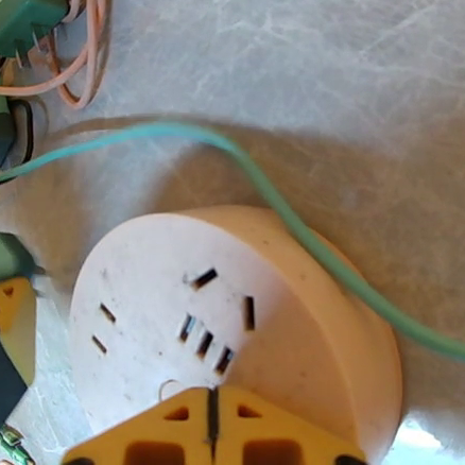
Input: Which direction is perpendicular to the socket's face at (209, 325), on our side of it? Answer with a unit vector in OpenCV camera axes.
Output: x=-0.60, y=0.10, z=-0.79
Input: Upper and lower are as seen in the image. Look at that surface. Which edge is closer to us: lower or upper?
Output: upper
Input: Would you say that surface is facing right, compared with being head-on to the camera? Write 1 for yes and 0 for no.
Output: 0
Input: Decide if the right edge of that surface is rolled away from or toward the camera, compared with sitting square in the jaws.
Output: toward
